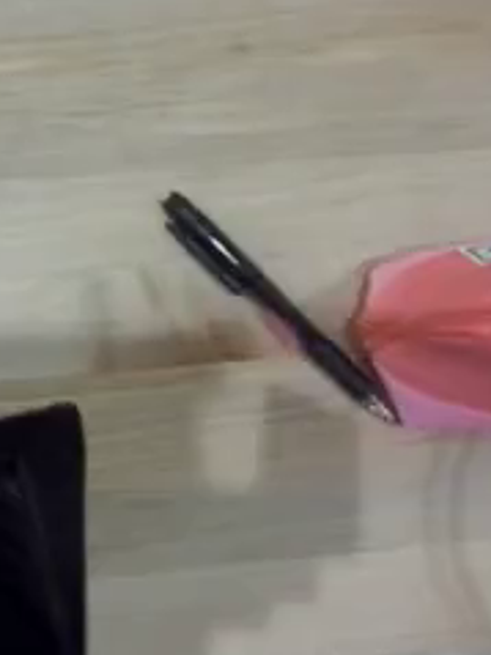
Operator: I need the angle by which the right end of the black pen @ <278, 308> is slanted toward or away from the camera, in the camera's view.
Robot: away from the camera by 8 degrees
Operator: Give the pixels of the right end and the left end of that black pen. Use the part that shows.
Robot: <397, 420> and <163, 200>
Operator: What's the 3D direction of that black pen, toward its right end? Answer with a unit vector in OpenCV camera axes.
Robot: x=0.72, y=0.68, z=0.12
